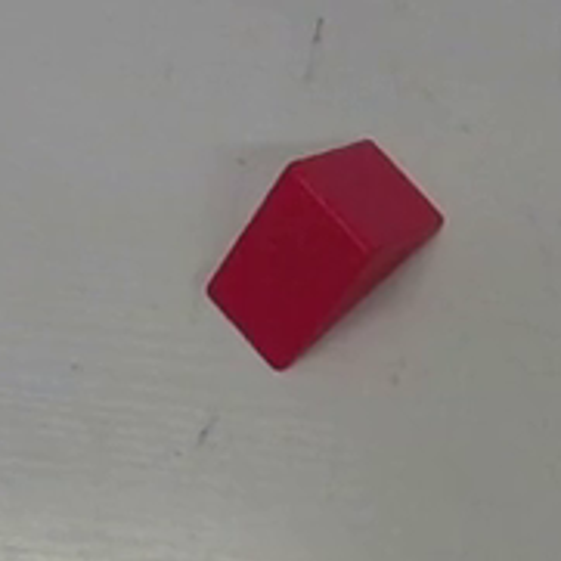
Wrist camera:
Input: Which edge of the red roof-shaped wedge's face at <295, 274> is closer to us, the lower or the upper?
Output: Upper.
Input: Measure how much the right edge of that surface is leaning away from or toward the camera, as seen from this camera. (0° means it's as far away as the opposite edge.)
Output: 33° toward.
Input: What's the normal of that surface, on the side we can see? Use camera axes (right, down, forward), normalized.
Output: x=-0.52, y=0.29, z=-0.80
